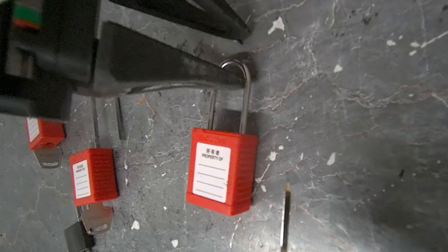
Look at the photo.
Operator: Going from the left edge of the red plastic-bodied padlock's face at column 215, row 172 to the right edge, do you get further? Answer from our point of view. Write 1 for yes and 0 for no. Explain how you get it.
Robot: Normal (right, down, forward): x=-0.64, y=-0.05, z=-0.77
Result: 0
